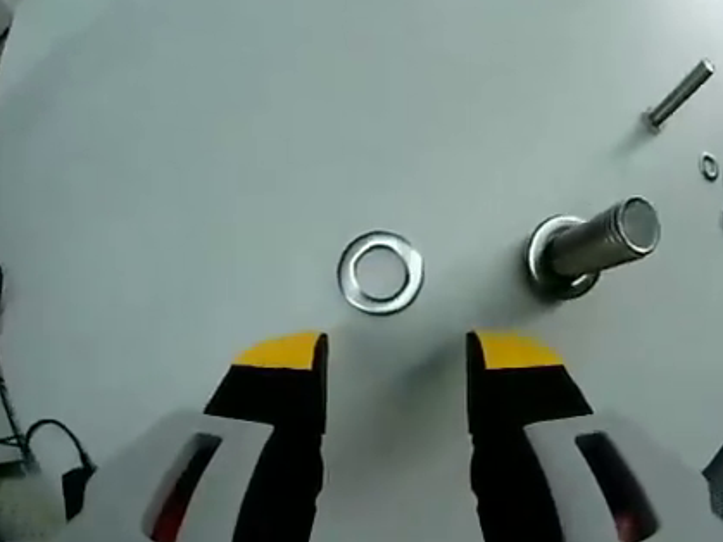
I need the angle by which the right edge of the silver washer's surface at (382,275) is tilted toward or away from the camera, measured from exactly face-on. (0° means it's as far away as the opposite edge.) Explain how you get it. Normal (right, down, forward): [-0.08, -0.13, -0.99]
Result: 1° toward the camera.
